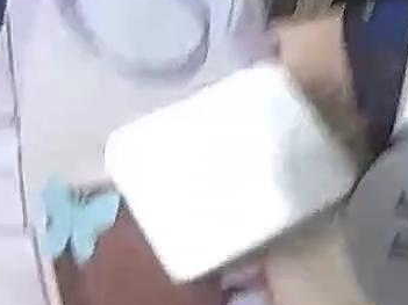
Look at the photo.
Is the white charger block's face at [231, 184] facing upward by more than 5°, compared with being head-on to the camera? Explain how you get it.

Normal (right, down, forward): x=-0.05, y=-0.36, z=-0.93
Result: yes

